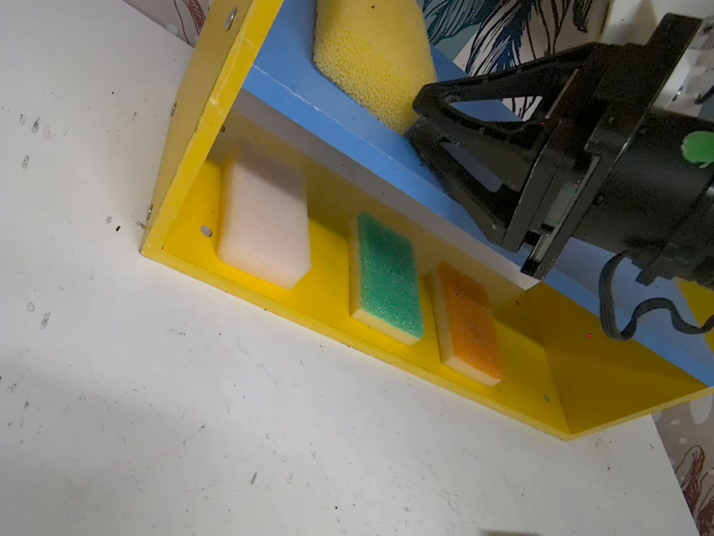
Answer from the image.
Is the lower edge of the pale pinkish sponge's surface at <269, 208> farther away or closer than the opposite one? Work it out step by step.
Normal (right, down, forward): x=0.63, y=-0.56, z=-0.54
Result: closer
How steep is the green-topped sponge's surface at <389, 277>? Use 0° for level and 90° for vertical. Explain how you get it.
Normal (right, down, forward): x=0.61, y=-0.58, z=-0.54
Up: x=0.63, y=-0.58, z=-0.52
Result: 2°
